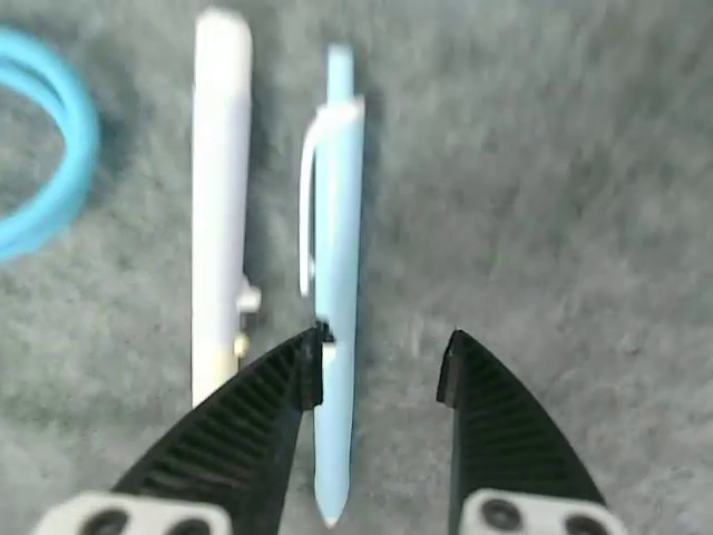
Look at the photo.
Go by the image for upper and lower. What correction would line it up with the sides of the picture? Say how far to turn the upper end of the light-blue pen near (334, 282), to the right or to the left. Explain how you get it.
Ends: upper (335, 44); lower (333, 526)
Result: 0°
